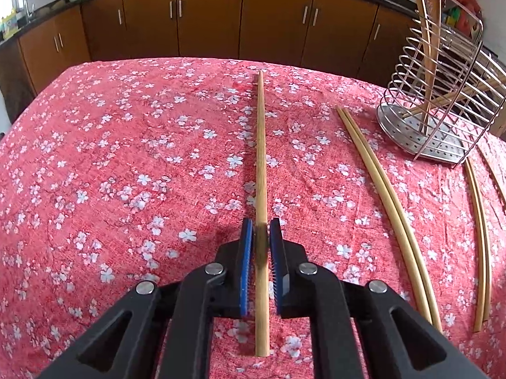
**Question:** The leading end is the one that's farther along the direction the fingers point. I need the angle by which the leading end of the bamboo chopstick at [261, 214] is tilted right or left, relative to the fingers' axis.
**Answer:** 0 degrees

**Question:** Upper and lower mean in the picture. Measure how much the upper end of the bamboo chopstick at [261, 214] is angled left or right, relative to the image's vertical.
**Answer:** 0 degrees

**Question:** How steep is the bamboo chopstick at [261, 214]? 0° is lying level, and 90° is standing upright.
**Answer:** 0 degrees

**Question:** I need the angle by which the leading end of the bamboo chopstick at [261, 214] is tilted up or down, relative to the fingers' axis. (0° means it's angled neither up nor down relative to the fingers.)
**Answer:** 36 degrees up

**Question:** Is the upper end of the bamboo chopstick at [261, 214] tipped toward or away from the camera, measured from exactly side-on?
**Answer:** away from the camera

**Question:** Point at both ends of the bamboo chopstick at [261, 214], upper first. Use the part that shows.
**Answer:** [260, 70] and [262, 356]

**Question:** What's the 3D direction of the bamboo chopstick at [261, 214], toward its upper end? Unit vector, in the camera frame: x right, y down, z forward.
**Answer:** [0.02, -0.83, 0.56]

